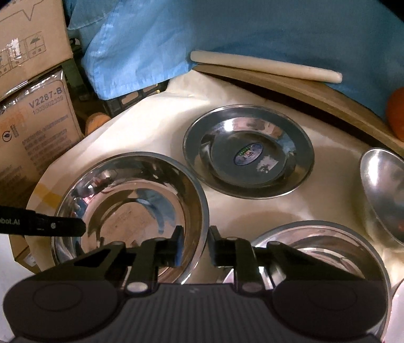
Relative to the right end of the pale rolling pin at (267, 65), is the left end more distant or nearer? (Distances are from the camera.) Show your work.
Ends: left (190, 58); right (341, 84)
Axis, right to left (right, down, forward): [-0.90, -0.27, 0.35]
Result: More distant
